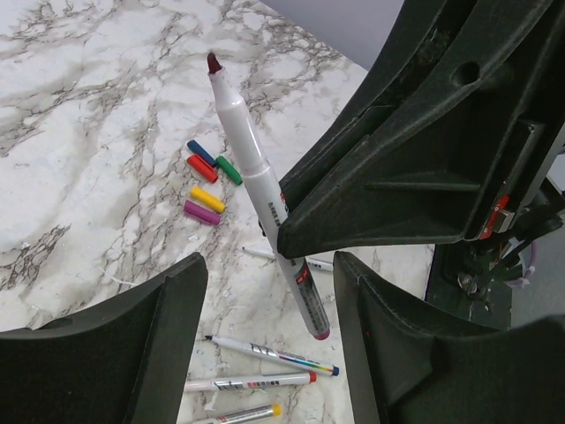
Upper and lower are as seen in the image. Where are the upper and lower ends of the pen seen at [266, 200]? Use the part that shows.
[208, 54] and [321, 340]

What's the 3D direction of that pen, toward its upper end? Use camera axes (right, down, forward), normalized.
(-0.28, -0.76, -0.59)

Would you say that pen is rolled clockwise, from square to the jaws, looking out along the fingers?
No.

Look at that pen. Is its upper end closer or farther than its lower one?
Closer.

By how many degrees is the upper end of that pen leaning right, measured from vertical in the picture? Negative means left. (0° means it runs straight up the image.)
-22

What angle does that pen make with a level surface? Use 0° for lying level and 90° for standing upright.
49 deg.

